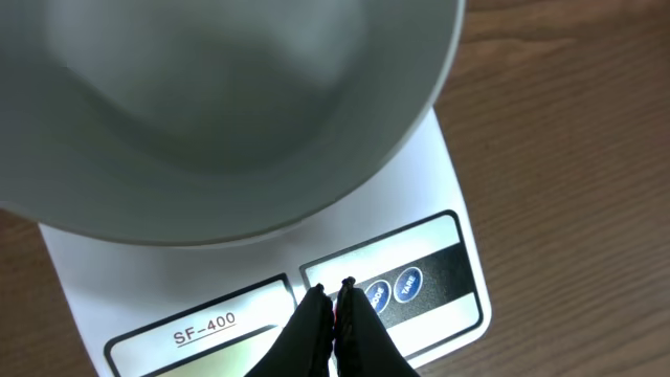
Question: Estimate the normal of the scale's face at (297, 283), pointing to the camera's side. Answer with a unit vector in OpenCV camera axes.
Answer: [0.19, 0.07, -0.98]

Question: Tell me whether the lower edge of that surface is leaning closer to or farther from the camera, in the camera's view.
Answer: Farther

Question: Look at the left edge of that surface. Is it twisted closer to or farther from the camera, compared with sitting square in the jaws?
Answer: Closer

